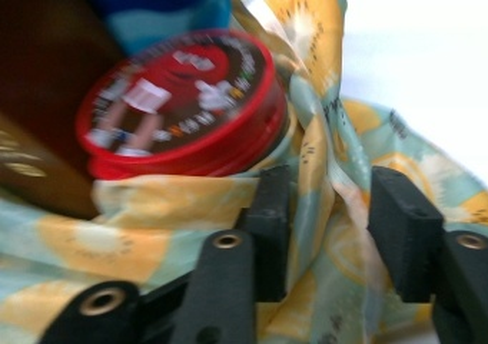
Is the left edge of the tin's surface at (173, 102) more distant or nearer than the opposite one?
more distant

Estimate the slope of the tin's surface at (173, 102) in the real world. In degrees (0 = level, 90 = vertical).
5°

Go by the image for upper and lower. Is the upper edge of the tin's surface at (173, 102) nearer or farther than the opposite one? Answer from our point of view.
farther

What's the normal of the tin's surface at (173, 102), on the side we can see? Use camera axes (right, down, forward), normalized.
(-0.33, -0.53, -0.78)

